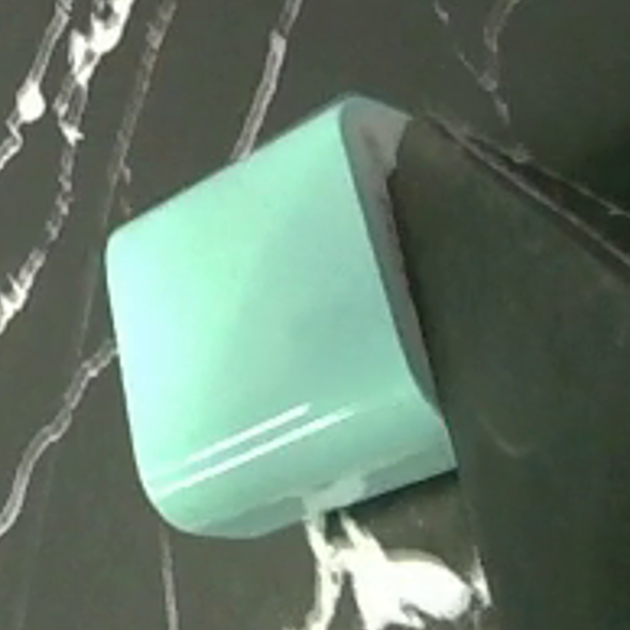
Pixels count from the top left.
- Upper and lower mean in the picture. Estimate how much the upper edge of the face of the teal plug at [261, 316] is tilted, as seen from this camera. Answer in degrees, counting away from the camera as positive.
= 8
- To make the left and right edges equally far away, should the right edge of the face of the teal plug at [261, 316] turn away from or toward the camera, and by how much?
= Turn it 38 degrees away from the camera
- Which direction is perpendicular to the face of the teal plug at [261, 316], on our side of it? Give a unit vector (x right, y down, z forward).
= x=-0.58, y=-0.11, z=-0.81
